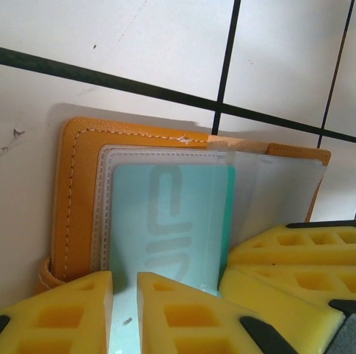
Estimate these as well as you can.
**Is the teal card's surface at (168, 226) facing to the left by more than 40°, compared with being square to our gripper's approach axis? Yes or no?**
No

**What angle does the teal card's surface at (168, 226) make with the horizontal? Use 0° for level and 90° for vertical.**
6°

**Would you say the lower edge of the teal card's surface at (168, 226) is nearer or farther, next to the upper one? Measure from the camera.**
Farther

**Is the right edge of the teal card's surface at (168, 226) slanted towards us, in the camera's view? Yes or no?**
No

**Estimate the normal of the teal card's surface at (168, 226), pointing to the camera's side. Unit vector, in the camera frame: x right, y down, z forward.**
x=0.65, y=0.13, z=-0.75

